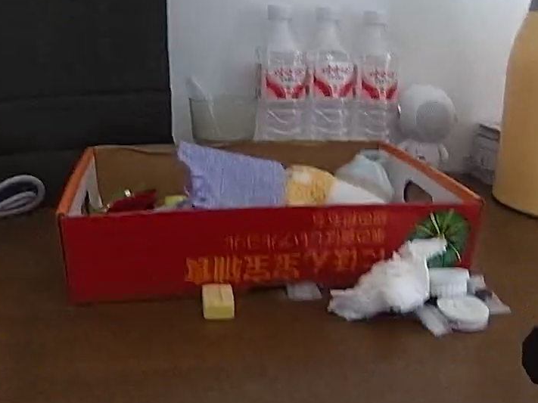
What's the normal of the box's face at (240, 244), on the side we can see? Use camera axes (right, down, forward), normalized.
x=0.19, y=0.35, z=-0.92
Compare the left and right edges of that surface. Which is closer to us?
Left.
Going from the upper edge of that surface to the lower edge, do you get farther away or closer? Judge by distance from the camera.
Farther away.
